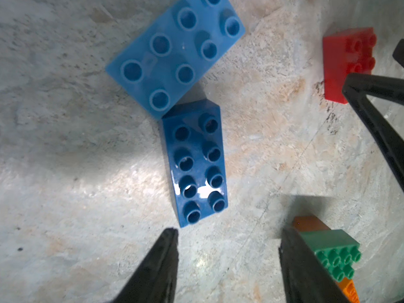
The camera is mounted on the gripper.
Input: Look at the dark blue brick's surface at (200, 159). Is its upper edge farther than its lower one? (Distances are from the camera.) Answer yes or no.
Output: No.
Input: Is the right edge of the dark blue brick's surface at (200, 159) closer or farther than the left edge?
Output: Farther.
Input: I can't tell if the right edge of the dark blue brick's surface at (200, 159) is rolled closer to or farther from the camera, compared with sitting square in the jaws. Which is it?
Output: Farther from the camera.
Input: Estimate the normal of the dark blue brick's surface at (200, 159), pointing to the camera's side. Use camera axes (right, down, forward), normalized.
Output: x=0.37, y=0.39, z=-0.85
